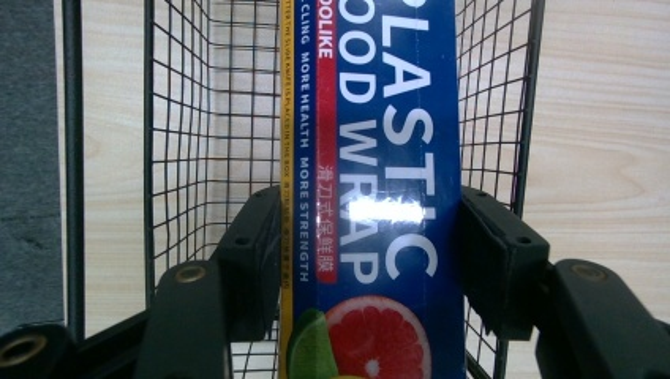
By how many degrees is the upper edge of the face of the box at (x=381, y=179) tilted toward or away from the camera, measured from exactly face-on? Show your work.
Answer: Normal (right, down, forward): (0.16, -0.09, -0.98)
Result: 7 degrees away from the camera
